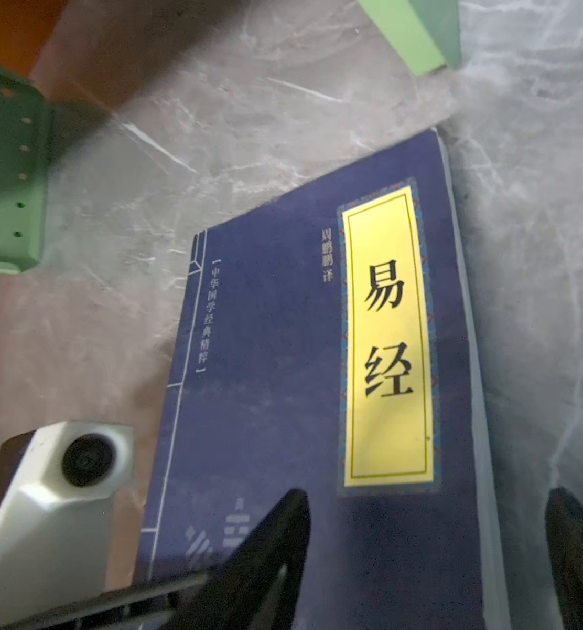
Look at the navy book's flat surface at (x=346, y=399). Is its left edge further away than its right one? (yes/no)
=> yes
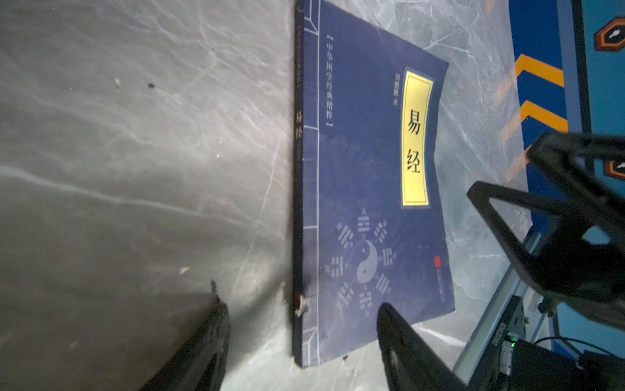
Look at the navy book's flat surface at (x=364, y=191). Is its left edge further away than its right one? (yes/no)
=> no
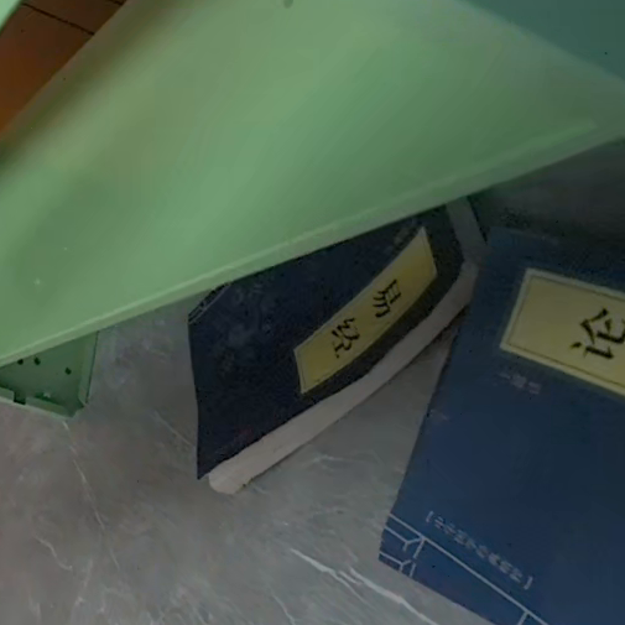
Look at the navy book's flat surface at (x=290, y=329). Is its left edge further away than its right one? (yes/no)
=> yes
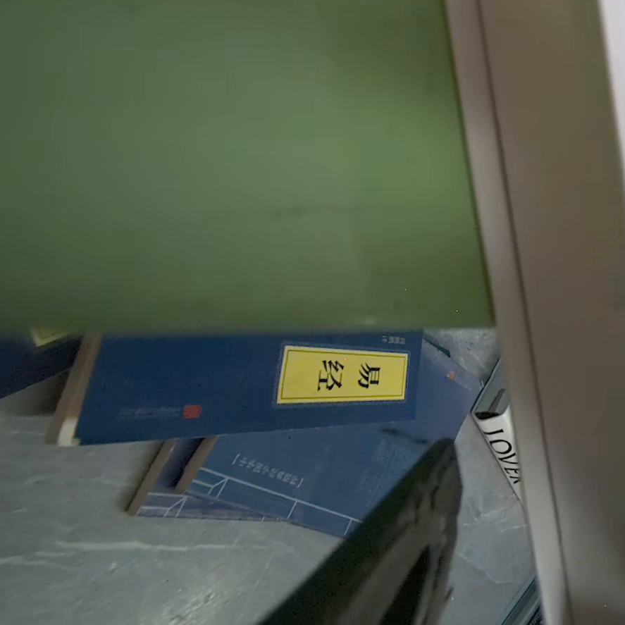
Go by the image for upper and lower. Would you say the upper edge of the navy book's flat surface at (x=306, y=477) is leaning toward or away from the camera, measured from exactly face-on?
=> toward the camera
